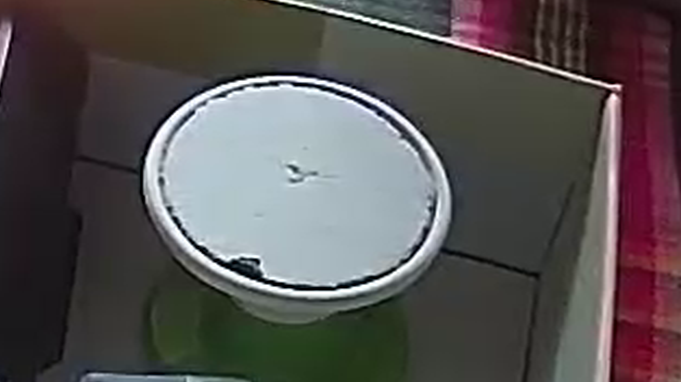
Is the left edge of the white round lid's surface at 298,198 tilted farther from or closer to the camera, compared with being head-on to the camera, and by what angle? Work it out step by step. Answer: Normal (right, down, forward): (0.15, -0.68, -0.72)
Result: Closer by 10 degrees.
